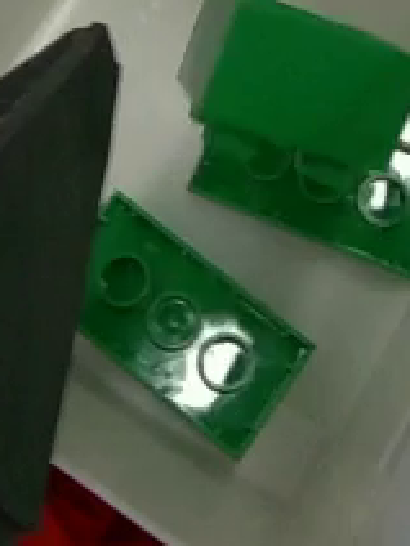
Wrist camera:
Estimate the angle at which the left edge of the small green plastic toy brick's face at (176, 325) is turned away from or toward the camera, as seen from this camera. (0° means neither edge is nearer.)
5° away
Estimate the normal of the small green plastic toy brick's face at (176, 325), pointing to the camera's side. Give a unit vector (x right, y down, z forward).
[-0.06, -0.06, -1.00]
